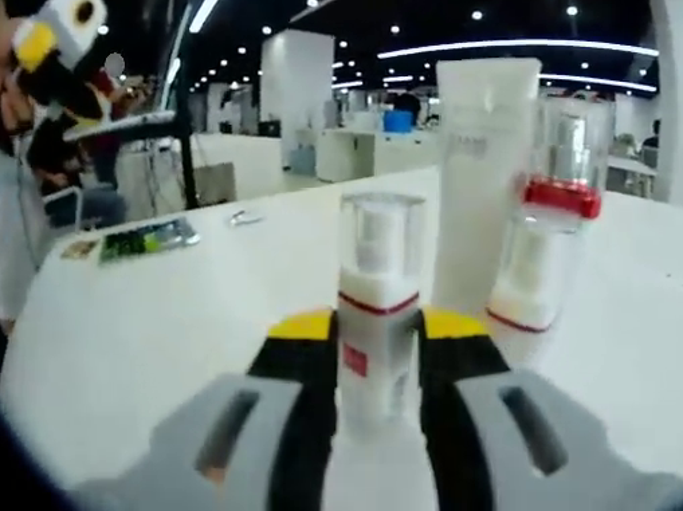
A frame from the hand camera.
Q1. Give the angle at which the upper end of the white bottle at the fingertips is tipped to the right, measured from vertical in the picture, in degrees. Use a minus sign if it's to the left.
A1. 4

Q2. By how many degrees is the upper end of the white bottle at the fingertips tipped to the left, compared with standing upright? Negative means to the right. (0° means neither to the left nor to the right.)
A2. -2

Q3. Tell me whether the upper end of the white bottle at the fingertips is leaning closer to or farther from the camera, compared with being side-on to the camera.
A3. closer to the camera

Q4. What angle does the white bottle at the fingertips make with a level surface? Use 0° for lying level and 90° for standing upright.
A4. 80°

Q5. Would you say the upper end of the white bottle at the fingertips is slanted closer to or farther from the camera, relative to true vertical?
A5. farther from the camera

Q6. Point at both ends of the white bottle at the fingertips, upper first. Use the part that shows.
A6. (385, 193) and (369, 436)

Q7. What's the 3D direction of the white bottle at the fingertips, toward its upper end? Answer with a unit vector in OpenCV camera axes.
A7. [0.03, -0.95, -0.30]

